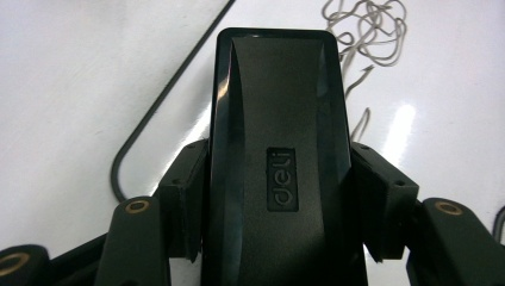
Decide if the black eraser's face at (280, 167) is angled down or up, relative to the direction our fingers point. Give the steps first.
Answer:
Normal (right, down, forward): (0.04, -0.30, -0.95)
Fingers: (0.00, -0.32, 0.95)
Result: up
